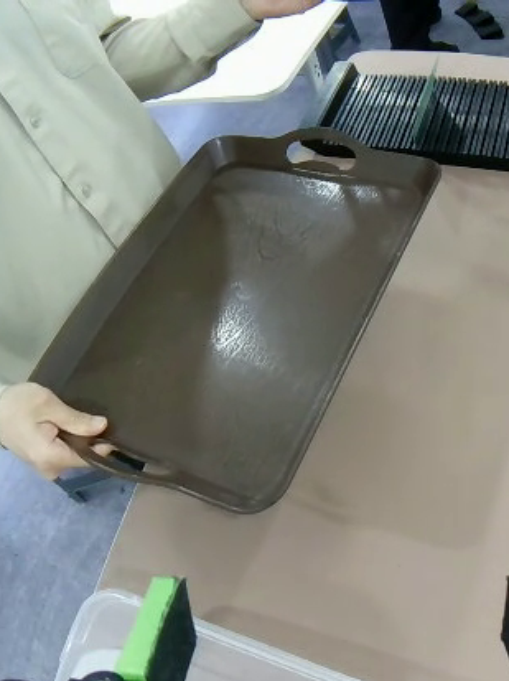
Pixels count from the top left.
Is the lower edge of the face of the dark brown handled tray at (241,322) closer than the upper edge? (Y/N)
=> Y
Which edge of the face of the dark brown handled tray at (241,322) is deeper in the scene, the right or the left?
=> The left edge.
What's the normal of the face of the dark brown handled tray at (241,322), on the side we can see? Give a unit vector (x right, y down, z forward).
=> x=-0.32, y=-0.53, z=-0.79
